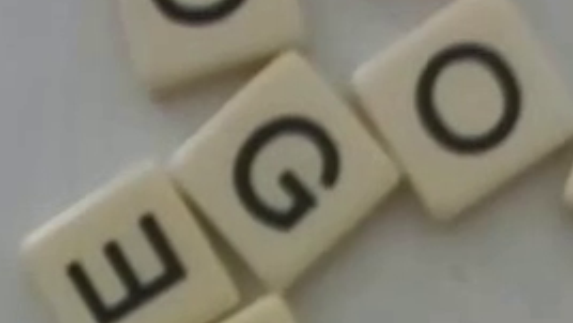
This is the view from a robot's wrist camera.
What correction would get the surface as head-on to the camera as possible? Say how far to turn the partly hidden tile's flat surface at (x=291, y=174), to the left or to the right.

Turn it right by 2°

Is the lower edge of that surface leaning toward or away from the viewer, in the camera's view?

Toward

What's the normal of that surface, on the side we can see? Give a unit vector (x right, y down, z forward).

[-0.04, -0.21, -0.98]

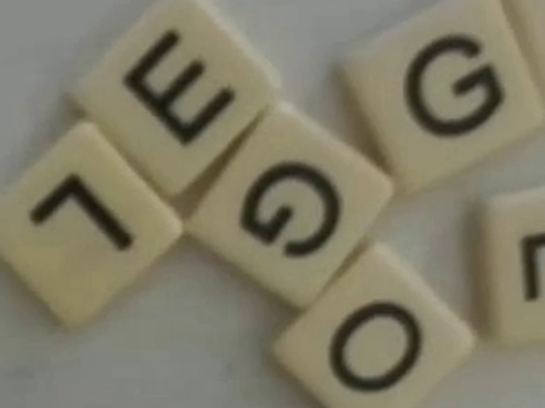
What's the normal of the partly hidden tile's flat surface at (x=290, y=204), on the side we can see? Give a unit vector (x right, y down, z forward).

[0.28, 0.09, -0.95]

